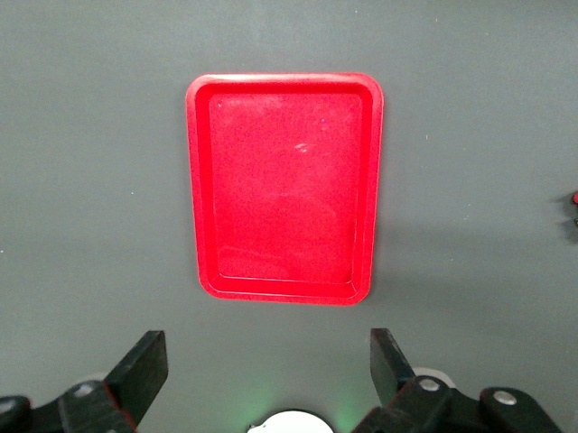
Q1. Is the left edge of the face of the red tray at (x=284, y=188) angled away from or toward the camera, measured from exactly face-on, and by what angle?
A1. Away from the camera by 8 deg

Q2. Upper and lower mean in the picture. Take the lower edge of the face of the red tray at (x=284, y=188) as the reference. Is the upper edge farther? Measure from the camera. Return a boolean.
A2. False

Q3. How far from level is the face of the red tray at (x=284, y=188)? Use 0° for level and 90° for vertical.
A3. 0 deg

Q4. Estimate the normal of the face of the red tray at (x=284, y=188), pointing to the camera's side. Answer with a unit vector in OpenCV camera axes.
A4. x=-0.12, y=0.27, z=-0.96

